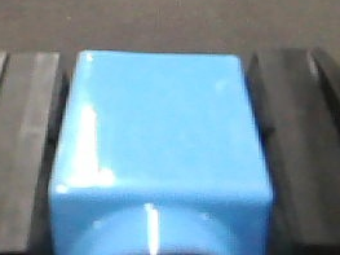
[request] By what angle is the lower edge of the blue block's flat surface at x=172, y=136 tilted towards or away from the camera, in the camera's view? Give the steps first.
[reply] Normal (right, down, forward): [0.04, -0.79, -0.62]
Result: 51° towards
